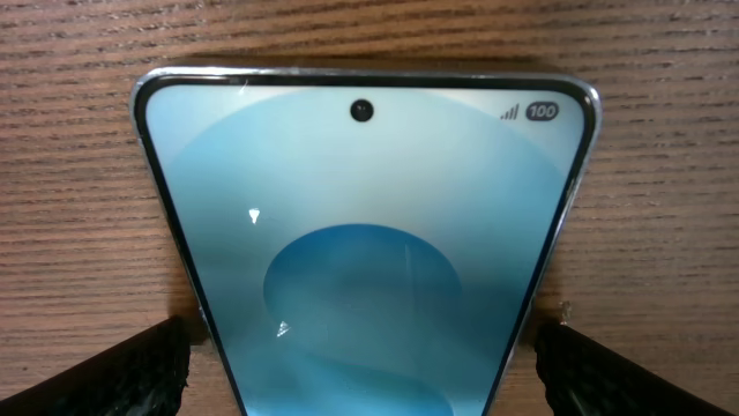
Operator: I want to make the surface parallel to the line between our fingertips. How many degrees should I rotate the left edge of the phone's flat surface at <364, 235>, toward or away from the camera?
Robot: turn it 1° toward the camera
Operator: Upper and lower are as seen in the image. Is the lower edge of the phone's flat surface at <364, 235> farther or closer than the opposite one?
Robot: farther
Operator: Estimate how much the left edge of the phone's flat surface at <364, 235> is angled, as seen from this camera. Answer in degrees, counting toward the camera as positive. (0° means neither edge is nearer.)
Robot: -2
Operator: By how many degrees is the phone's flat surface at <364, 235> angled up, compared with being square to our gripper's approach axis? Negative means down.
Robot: -7
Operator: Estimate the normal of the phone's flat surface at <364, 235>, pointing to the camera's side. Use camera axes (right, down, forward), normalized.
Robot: (-0.02, 0.54, -0.84)
